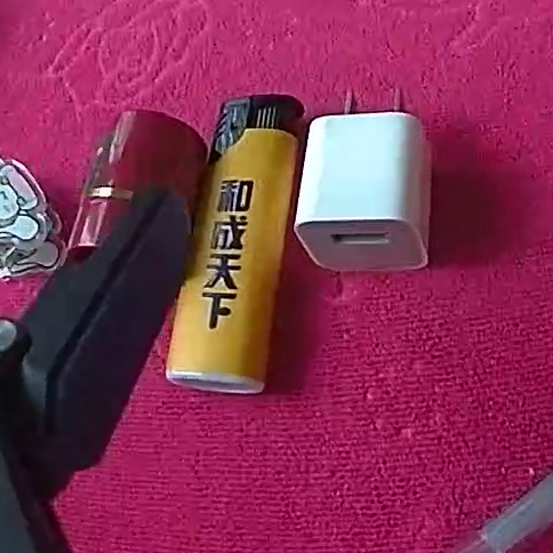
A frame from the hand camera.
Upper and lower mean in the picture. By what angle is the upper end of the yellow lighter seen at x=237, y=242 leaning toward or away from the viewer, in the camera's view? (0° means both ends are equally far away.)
away by 25 deg
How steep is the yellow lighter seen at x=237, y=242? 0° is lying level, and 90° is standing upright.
0 deg
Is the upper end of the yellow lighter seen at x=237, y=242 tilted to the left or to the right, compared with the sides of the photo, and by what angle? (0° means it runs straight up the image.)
right by 9 deg
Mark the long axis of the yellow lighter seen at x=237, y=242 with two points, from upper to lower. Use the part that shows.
x=264, y=92 and x=215, y=392
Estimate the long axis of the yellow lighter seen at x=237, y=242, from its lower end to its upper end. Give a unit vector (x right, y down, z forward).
[0.13, -0.92, 0.37]
